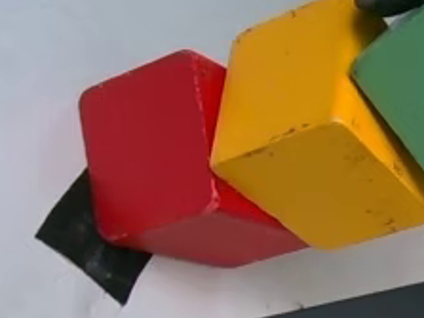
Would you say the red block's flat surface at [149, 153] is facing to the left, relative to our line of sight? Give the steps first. Normal (right, down, forward): (-0.71, -0.20, -0.67)
Result: Yes.
